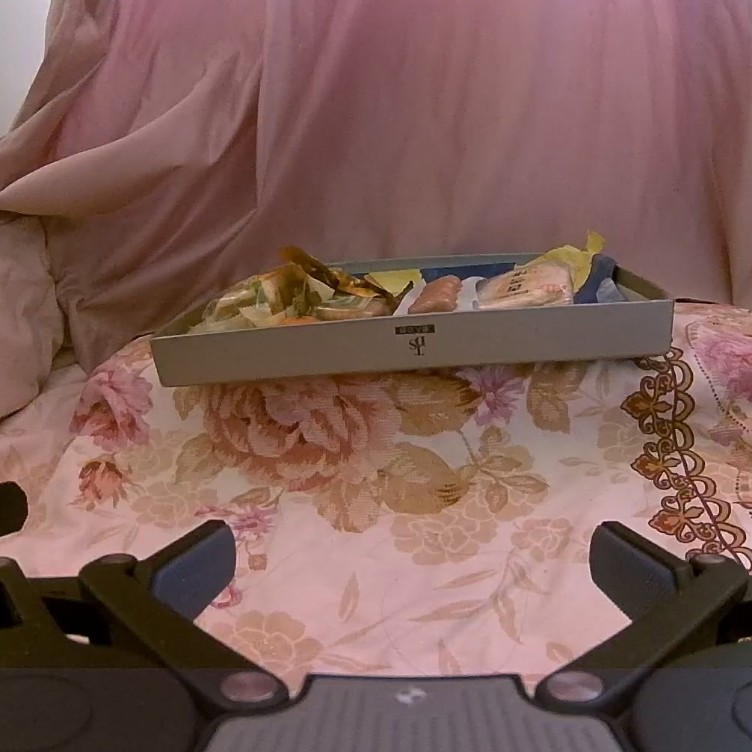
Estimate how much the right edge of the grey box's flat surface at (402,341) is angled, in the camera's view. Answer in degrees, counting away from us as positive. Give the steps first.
Normal (right, down, forward): [-0.11, 0.44, -0.89]
Result: -4
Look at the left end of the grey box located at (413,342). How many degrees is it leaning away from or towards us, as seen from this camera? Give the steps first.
Ends: left (152,367); right (674,325)
Axis, right to left (right, down, forward): [-0.99, 0.07, 0.15]
Result: 6 deg away from us
